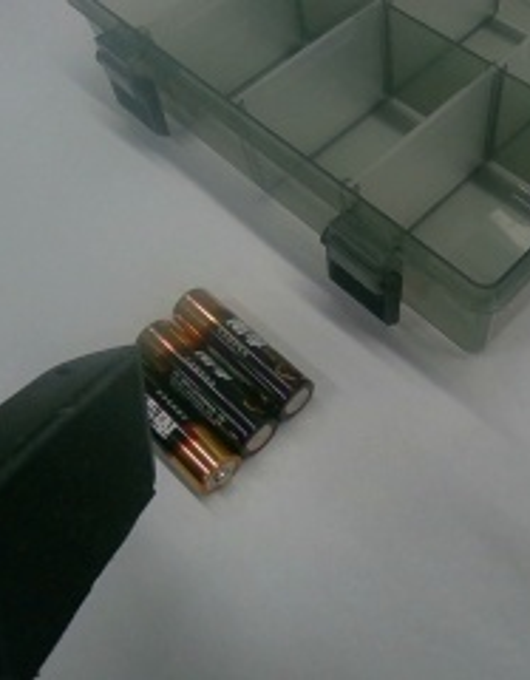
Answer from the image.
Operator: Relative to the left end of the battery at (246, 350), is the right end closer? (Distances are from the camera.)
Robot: Yes.
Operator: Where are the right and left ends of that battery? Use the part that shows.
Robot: (305, 403) and (185, 296)
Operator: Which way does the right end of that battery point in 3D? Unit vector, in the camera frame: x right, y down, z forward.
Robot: (0.67, 0.59, -0.45)
